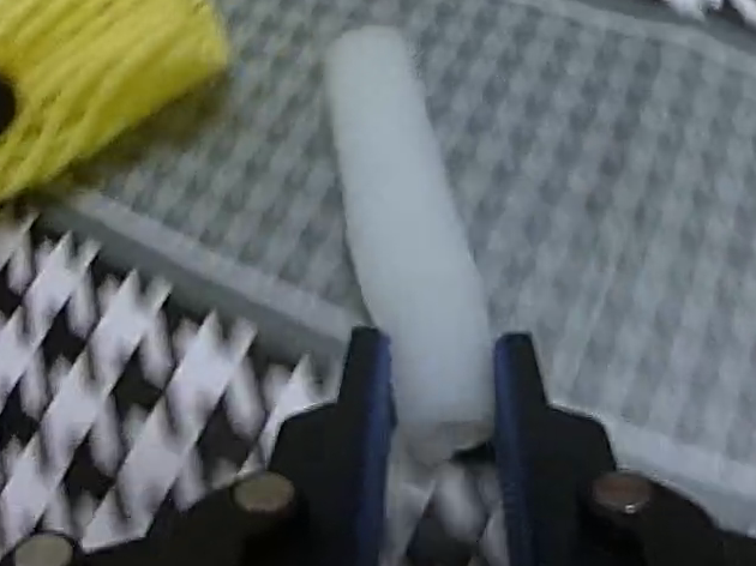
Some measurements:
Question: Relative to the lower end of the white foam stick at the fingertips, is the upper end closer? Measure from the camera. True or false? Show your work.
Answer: Ends: upper (361, 29); lower (461, 456)
Axis, lower to upper (right, down, forward): x=-0.18, y=-0.87, z=0.45
Result: False.

